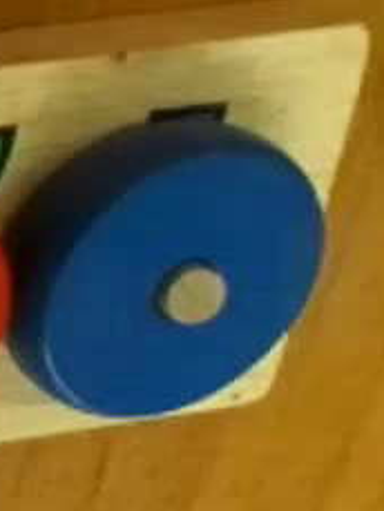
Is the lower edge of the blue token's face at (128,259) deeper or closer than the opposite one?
Deeper.
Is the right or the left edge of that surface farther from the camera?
The right edge.
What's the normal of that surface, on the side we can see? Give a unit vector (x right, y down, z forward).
[0.55, 0.42, -0.72]
